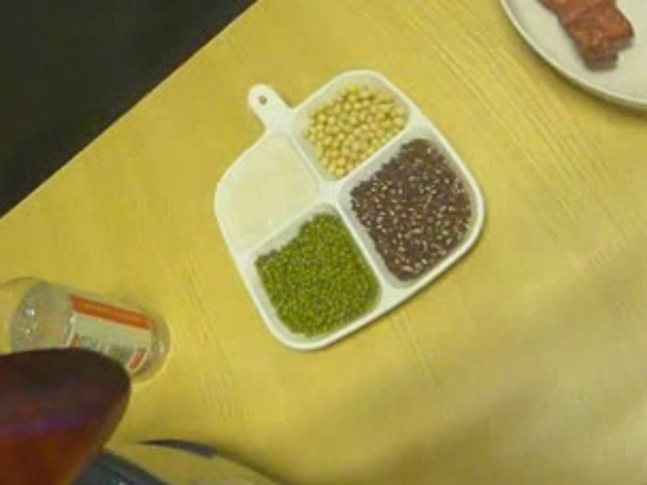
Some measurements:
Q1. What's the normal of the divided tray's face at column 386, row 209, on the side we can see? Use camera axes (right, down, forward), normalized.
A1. [-0.43, -0.24, -0.87]

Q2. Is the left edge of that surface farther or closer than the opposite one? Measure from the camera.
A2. farther

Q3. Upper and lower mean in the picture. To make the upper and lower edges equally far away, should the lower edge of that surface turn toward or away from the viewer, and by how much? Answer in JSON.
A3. {"turn": "away", "degrees": 18}

